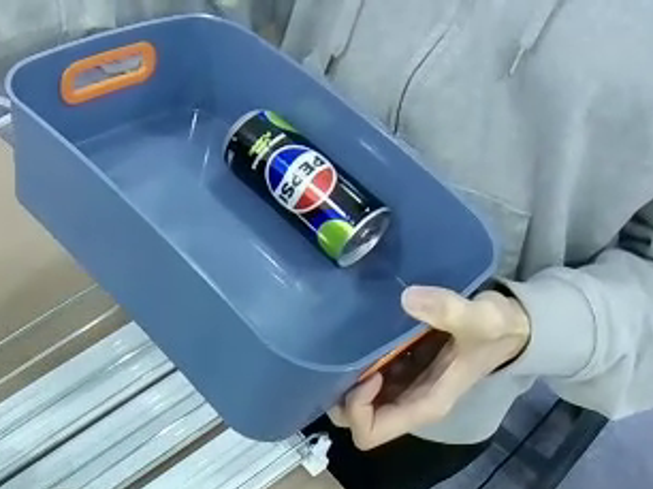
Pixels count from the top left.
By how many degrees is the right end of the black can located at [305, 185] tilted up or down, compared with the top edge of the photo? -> down by 40 degrees
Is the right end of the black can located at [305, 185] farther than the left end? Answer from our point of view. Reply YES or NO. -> NO
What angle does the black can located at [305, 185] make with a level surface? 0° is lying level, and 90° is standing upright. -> 3 degrees
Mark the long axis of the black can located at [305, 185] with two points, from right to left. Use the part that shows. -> [375, 245] and [234, 128]
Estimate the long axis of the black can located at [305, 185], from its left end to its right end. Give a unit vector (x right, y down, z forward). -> [0.71, 0.64, -0.29]
